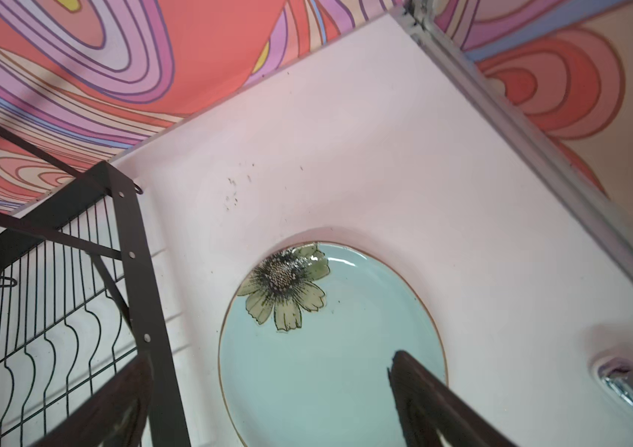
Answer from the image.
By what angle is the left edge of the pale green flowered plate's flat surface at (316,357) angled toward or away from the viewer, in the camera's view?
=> 5° away from the viewer
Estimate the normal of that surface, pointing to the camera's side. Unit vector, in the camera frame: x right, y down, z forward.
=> x=-0.09, y=-0.32, z=-0.94
